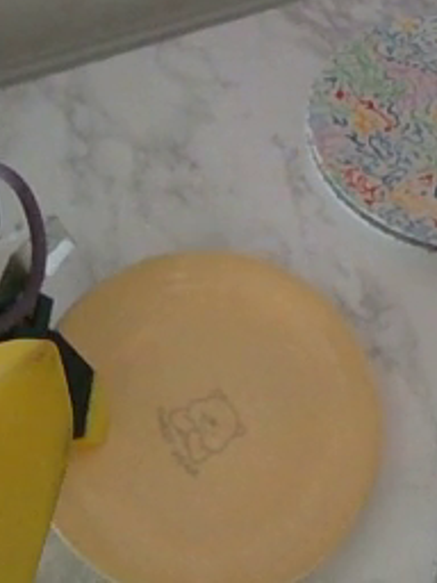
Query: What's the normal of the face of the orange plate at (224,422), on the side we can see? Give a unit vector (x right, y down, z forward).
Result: (-0.02, -0.55, -0.83)
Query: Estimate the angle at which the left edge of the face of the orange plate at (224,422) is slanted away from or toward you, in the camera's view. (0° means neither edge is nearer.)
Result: Away from me by 1°
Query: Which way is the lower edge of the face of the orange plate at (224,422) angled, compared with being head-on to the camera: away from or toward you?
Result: Toward me
